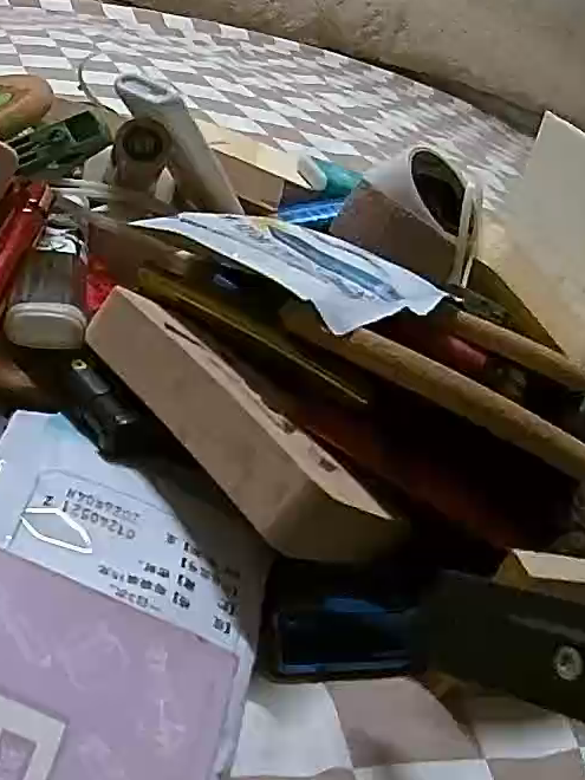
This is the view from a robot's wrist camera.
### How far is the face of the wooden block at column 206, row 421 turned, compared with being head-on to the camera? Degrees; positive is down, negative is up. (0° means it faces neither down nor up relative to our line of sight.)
-15

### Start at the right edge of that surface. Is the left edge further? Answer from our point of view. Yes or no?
yes

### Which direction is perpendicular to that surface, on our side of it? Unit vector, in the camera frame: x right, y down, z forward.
(-0.38, -0.27, -0.89)

